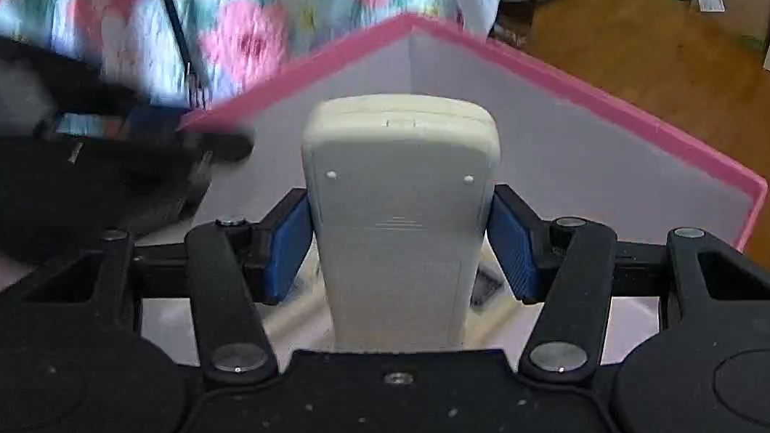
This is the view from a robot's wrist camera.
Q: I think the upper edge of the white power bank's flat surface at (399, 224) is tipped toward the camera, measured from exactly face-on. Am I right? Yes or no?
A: yes
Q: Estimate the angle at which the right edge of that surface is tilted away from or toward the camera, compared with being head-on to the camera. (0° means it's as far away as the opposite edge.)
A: 0°
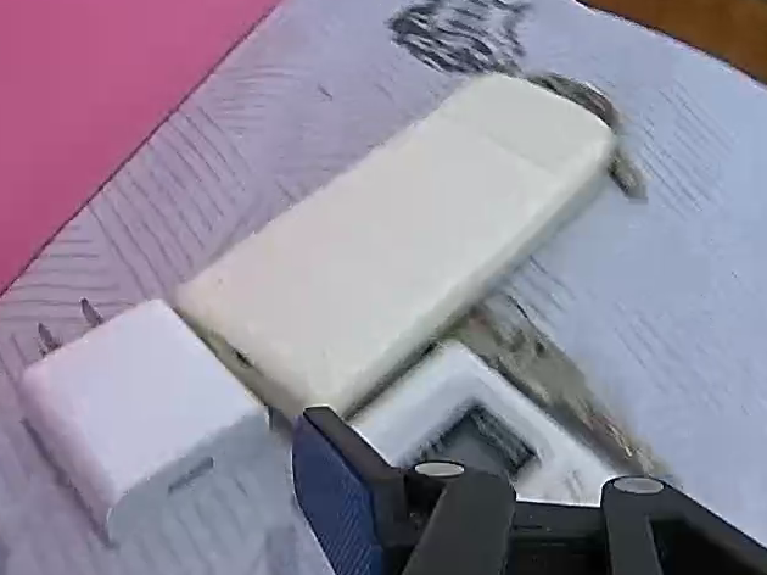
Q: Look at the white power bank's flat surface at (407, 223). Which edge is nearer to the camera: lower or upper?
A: lower
